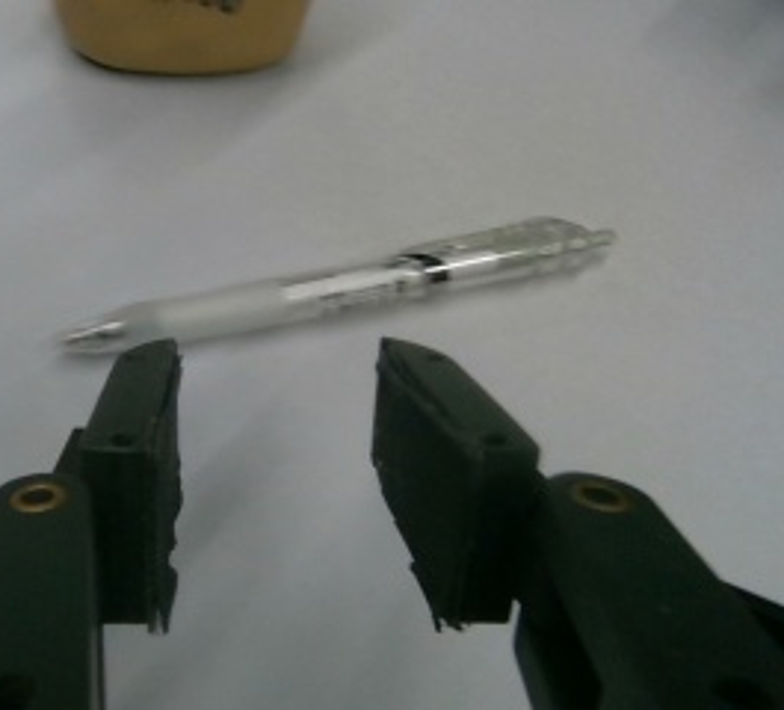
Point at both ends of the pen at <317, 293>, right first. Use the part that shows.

<614, 236> and <60, 344>

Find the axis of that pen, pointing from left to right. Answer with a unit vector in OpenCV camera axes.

(0.86, -0.20, 0.48)

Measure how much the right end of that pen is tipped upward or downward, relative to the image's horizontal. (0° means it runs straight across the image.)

up by 11 degrees

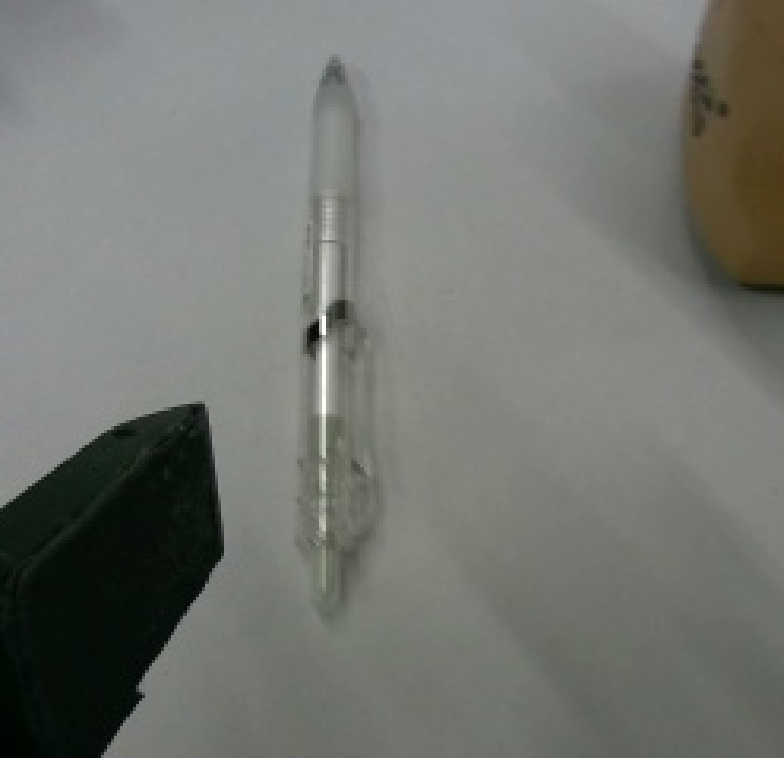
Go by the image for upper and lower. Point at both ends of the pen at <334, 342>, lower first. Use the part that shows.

<338, 613> and <330, 61>

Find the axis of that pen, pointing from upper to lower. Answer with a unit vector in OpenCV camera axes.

(0.05, 0.90, -0.44)

